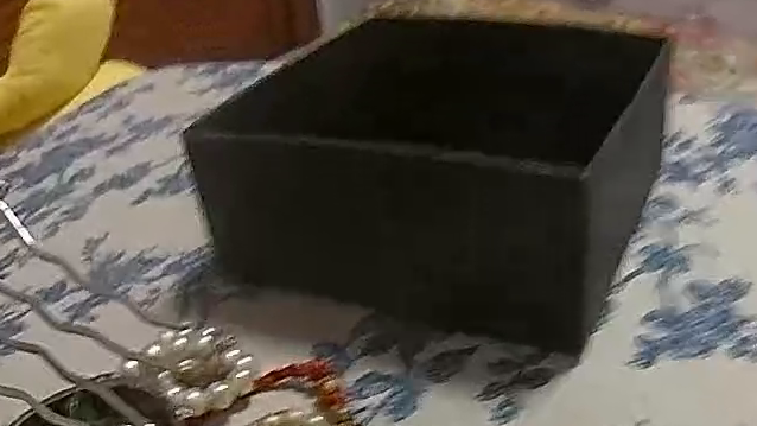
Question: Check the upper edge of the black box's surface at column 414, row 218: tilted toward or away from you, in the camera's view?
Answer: Toward me

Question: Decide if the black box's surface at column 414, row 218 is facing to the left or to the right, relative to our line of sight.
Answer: To the left

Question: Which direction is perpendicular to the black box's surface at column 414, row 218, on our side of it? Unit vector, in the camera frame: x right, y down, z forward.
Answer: (-0.47, 0.51, -0.72)

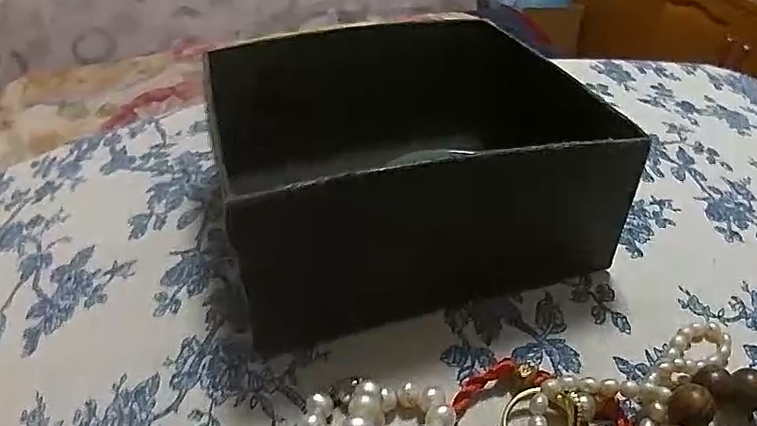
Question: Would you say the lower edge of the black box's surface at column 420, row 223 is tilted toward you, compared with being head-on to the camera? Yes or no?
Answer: No

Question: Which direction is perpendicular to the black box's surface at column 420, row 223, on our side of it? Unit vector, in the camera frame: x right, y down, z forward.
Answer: (0.30, 0.55, -0.78)

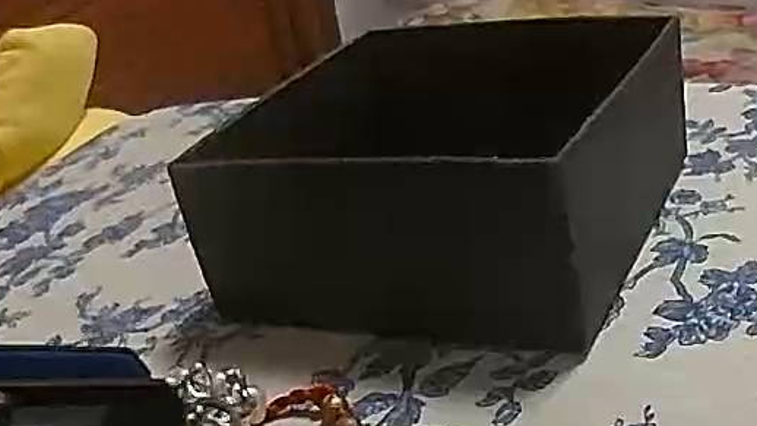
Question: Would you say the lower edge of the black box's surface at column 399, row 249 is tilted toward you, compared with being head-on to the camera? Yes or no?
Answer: No

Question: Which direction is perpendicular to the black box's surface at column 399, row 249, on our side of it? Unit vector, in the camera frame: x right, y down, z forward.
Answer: (-0.47, 0.49, -0.73)

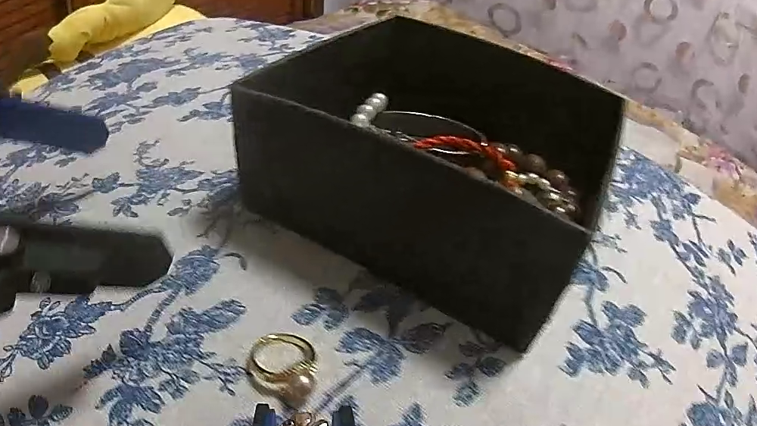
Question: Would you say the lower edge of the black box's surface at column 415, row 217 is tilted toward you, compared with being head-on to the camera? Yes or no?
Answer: No

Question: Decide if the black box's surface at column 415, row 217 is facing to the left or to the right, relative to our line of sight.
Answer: To the left

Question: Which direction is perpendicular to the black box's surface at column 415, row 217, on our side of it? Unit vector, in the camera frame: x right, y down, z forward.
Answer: (-0.51, 0.51, -0.69)

